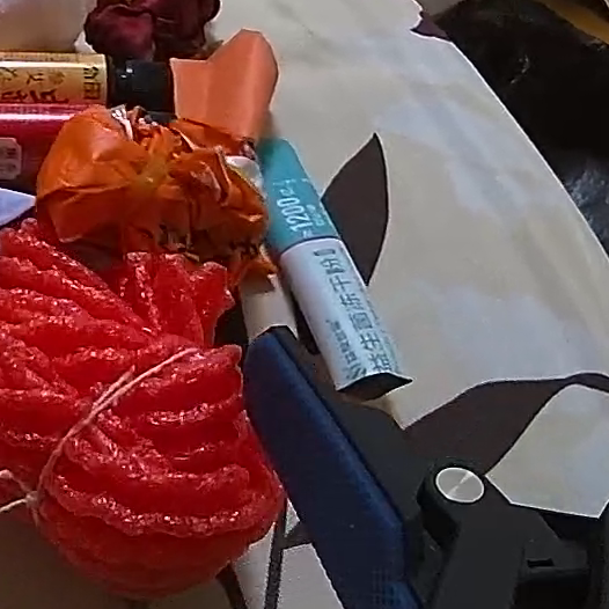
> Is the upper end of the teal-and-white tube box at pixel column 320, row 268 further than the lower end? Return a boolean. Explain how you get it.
Ends: upper column 261, row 138; lower column 371, row 401
Axis, lower to upper (right, down, forward): [-0.30, -0.74, 0.60]
Result: true
